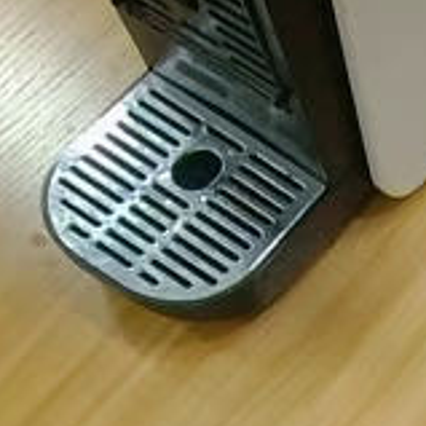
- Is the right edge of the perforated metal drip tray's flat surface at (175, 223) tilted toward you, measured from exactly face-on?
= Yes.
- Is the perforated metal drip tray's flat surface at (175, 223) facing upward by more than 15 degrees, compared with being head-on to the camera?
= Yes.
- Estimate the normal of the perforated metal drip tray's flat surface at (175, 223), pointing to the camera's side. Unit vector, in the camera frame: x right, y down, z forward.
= (-0.27, -0.59, -0.76)
